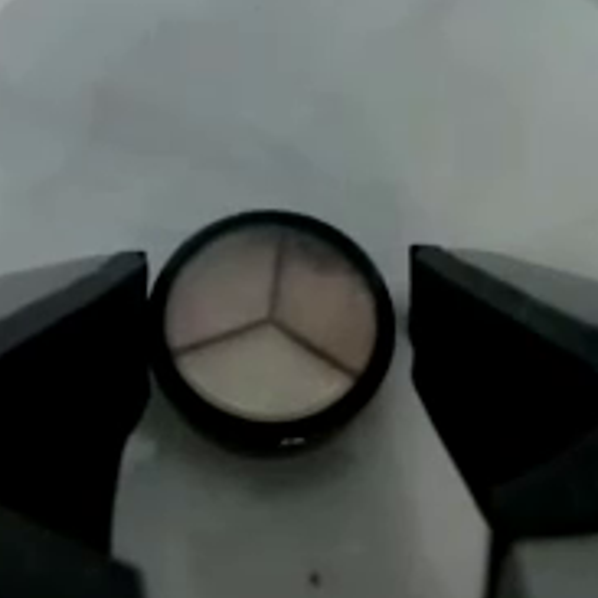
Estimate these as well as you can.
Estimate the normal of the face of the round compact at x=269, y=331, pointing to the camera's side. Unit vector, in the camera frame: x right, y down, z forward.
(0.06, -0.33, -0.94)
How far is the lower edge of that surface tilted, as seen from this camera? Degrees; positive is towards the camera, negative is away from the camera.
16
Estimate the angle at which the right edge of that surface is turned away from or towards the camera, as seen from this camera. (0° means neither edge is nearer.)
1° away from the camera
